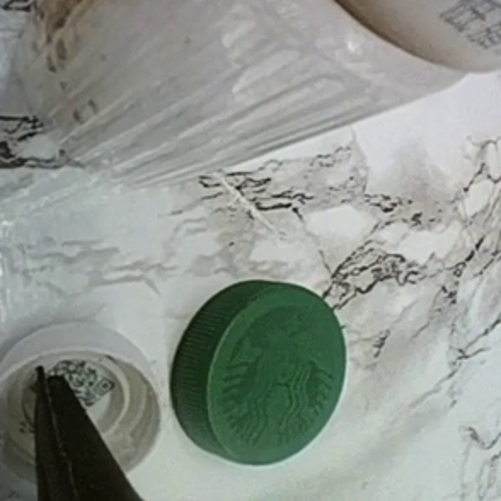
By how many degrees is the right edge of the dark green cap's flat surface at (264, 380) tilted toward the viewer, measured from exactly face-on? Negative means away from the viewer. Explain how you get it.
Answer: Normal (right, down, forward): x=0.57, y=-0.02, z=-0.82
Result: -37
